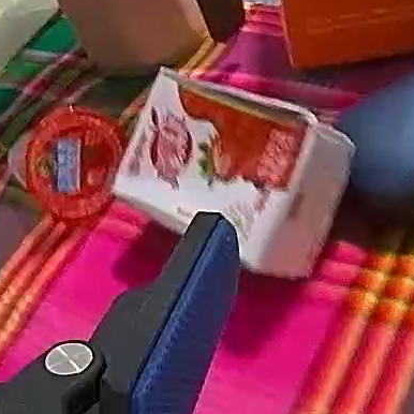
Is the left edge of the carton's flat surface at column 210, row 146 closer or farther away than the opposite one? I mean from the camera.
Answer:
Farther away.
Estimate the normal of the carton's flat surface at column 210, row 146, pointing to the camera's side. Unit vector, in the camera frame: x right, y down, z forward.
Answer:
x=-0.55, y=-0.14, z=-0.82
